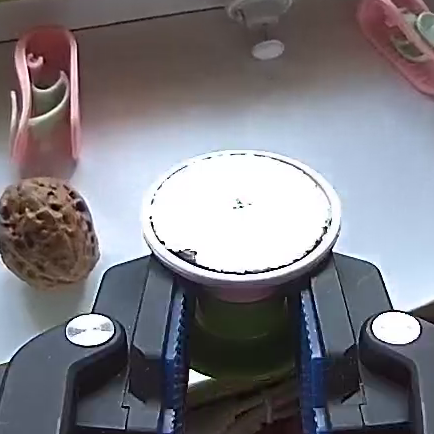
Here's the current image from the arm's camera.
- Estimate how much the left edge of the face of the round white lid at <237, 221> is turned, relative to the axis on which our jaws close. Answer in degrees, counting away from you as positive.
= 2
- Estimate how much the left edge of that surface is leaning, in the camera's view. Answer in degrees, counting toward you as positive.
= -2
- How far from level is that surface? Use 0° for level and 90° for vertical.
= 17°
